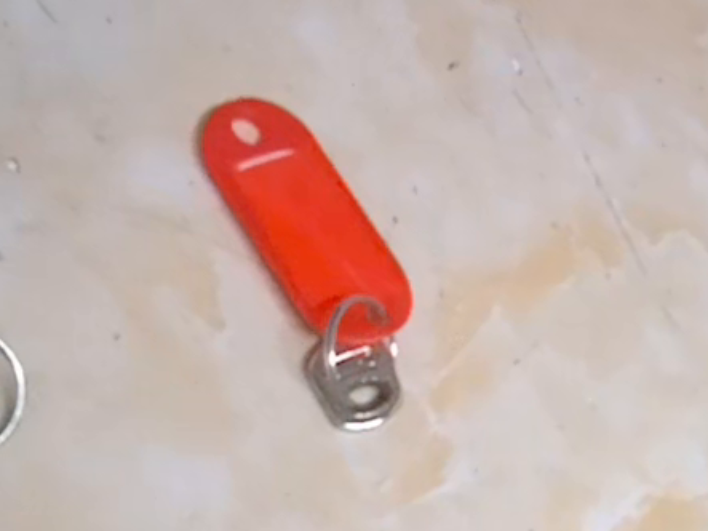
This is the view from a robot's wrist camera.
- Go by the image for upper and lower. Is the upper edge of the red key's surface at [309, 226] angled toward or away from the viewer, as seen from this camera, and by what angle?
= 38° away
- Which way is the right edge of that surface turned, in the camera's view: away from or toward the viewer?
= Away
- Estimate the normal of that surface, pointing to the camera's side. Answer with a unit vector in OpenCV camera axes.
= (0.32, -0.57, -0.76)
